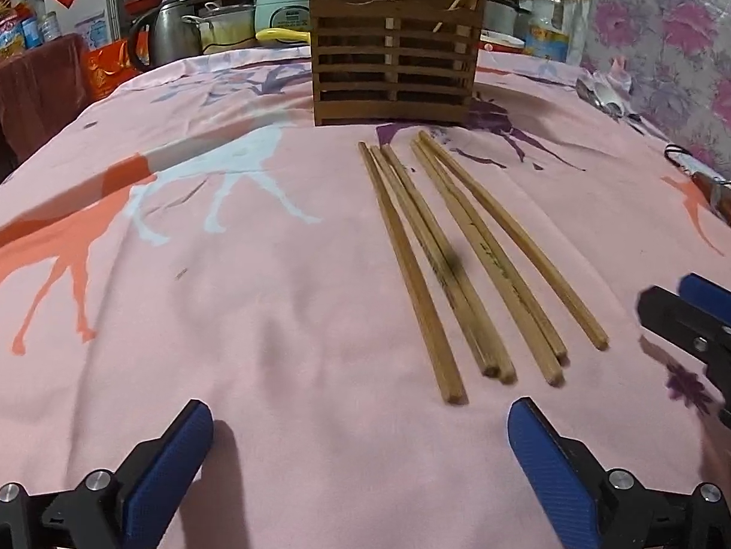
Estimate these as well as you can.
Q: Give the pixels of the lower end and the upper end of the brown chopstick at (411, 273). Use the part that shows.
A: (457, 405) and (361, 142)
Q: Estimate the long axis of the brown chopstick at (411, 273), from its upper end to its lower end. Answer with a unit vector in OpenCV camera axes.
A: x=0.16, y=0.68, z=-0.72
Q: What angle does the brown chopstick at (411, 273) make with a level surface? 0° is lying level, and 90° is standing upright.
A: 0°
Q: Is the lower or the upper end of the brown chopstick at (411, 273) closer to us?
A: the lower end
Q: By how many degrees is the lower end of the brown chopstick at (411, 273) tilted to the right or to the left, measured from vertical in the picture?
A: to the right by 20°
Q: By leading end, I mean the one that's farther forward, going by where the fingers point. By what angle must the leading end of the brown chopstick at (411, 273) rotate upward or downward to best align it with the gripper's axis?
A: turn it downward by 32°
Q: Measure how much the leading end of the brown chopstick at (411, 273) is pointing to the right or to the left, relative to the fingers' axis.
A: to the left by 10°
